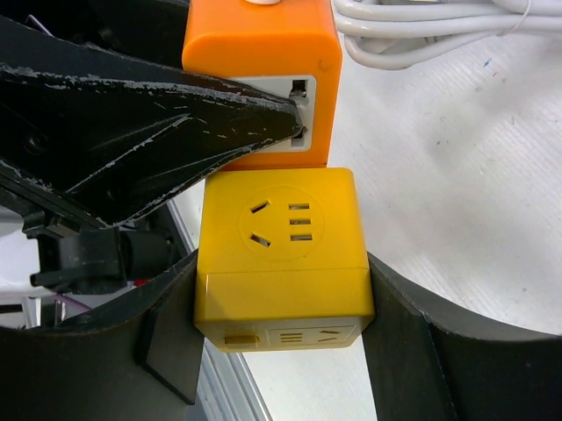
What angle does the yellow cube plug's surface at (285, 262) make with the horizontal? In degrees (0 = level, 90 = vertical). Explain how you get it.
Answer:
Normal (right, down, forward): [-0.02, -0.43, -0.90]
Up: [-0.61, -0.05, -0.79]
Result: 42°
